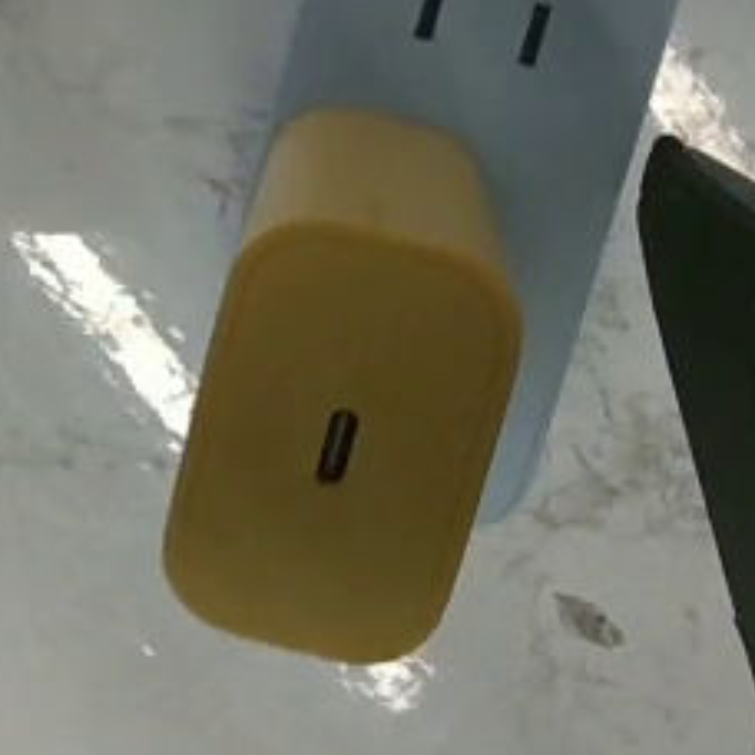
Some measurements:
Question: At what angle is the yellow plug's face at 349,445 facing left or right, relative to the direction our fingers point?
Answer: 4° left.

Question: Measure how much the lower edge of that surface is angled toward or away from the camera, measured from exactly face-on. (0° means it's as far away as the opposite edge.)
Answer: 28° away.

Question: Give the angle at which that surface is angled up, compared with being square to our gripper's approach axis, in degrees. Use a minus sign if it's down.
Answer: 40

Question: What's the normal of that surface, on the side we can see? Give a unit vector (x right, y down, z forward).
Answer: (0.02, 0.43, -0.90)

